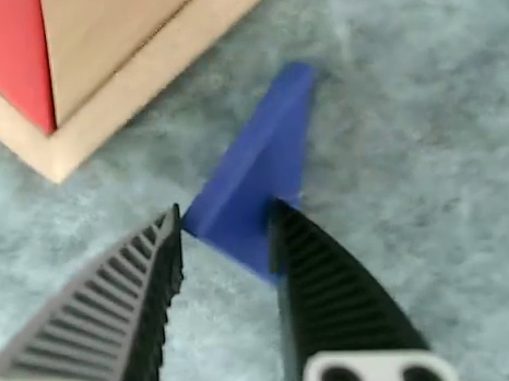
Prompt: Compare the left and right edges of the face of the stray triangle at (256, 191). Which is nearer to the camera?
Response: Left.

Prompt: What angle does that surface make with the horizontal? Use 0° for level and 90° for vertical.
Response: 35°.

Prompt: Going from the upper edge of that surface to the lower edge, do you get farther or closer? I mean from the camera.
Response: Farther.

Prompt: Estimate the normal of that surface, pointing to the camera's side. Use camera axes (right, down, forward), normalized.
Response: (0.61, 0.41, -0.68)

